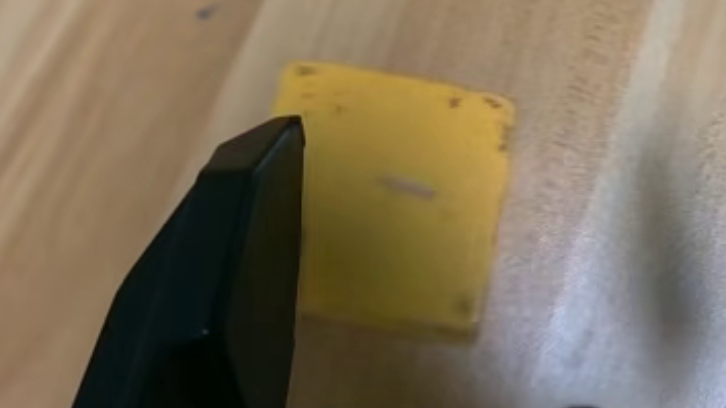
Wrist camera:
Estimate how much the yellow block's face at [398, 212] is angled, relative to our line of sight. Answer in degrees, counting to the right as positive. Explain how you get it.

Normal (right, down, forward): [-0.10, -0.16, -0.98]
Result: -3

